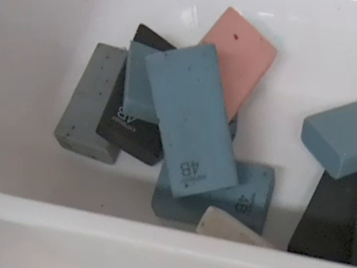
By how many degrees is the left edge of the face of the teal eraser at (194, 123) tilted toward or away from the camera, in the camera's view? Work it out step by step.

Normal (right, down, forward): x=-0.13, y=-0.13, z=-0.98
Result: away by 6 deg

